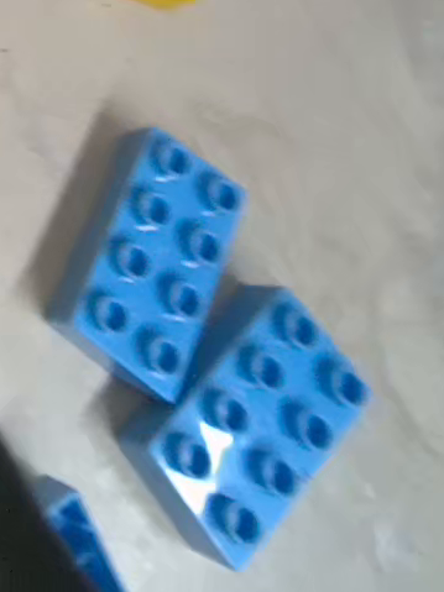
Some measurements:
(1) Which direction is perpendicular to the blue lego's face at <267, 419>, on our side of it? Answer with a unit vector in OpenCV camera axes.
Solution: [0.52, -0.05, -0.85]
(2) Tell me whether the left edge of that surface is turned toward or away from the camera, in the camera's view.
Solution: toward
